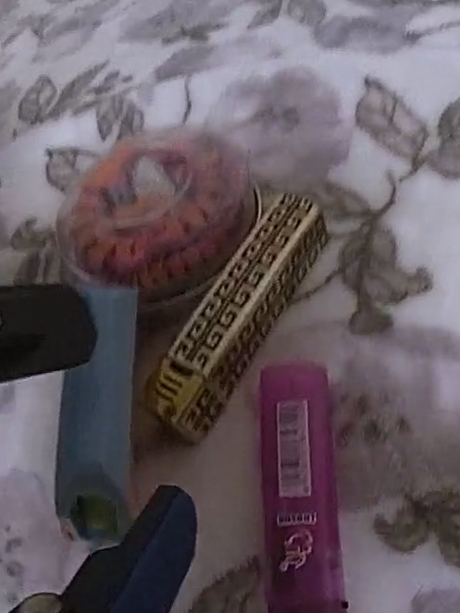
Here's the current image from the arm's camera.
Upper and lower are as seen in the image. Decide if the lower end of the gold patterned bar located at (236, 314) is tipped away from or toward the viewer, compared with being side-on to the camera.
Toward.

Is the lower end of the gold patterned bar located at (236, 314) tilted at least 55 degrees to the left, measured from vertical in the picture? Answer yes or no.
No.

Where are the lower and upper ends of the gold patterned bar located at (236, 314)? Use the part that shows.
(165, 429) and (311, 202)

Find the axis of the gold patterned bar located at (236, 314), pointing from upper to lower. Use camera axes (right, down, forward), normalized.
[-0.52, 0.79, -0.32]

